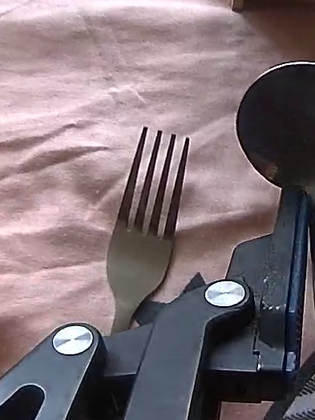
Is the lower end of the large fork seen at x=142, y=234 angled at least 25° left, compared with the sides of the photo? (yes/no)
No.
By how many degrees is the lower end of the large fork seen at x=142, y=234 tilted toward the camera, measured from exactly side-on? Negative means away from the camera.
21
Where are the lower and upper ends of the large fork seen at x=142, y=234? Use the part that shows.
x=119, y=335 and x=168, y=132
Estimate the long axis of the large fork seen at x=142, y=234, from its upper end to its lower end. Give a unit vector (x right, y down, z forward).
(-0.23, 0.89, -0.39)
